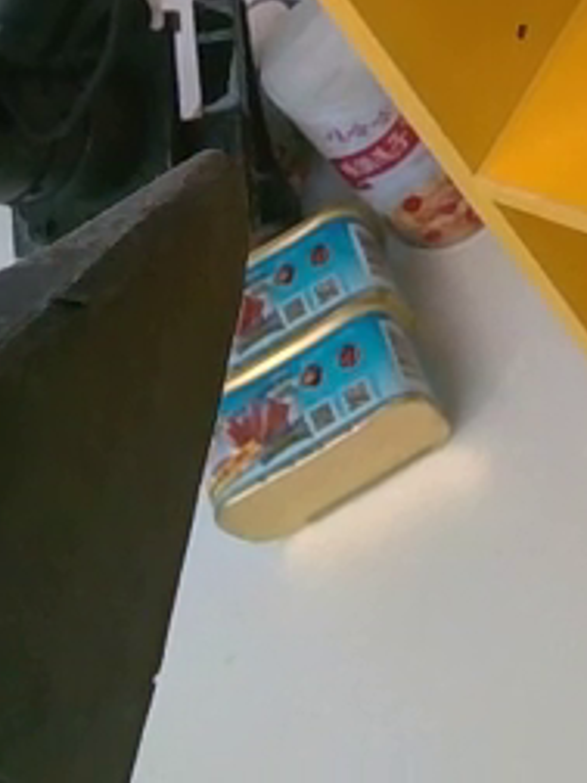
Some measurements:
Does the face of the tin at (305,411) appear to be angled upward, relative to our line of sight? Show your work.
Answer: Normal (right, down, forward): x=-0.44, y=-0.33, z=-0.83
Result: yes
